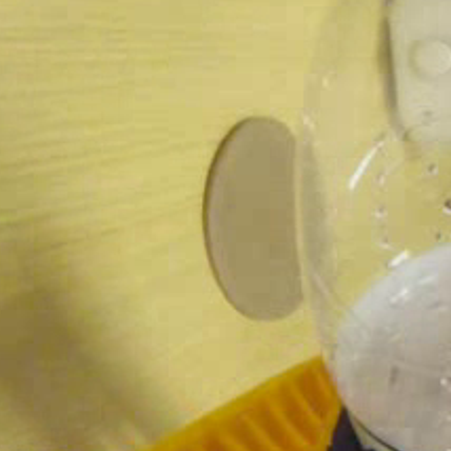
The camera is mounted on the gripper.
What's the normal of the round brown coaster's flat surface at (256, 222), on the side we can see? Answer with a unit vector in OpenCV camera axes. x=0.80, y=0.00, z=-0.60
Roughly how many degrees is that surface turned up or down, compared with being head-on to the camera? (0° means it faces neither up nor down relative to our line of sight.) Up by 1 degree
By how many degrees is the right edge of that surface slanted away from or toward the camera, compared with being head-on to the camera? Away from the camera by 55 degrees
